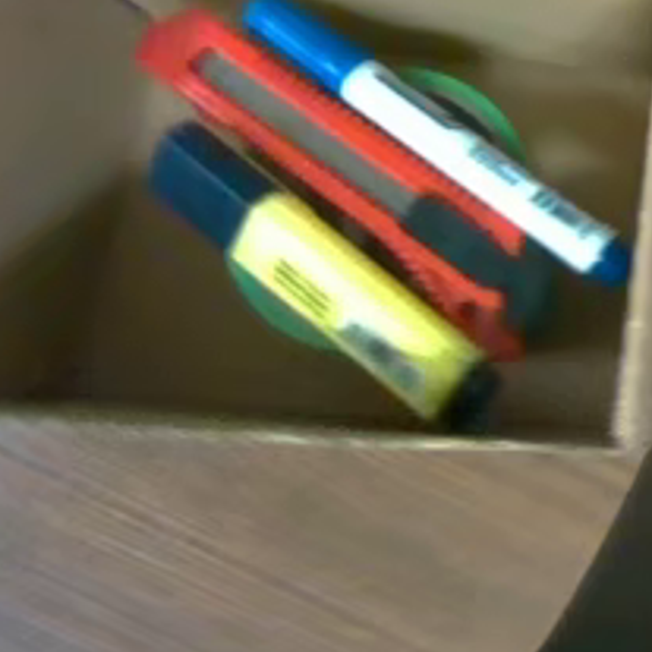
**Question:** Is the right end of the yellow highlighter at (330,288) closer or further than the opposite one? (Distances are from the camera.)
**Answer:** Closer.

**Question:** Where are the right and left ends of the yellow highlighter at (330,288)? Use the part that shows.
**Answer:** (488,421) and (159,142)

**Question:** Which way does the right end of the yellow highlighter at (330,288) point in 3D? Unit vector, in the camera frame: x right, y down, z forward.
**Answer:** x=0.69, y=0.66, z=-0.30

